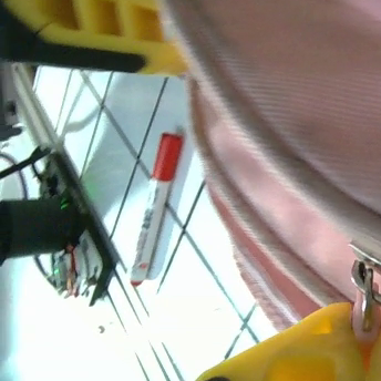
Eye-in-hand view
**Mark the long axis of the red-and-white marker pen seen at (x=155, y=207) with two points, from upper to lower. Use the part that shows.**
(x=173, y=133) and (x=137, y=286)

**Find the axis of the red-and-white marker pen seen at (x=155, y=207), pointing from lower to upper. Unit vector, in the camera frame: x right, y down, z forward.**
x=0.21, y=-0.90, z=-0.39

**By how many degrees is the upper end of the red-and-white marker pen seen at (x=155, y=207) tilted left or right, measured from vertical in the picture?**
13 degrees right

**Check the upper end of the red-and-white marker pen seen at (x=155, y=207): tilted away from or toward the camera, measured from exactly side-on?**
Toward

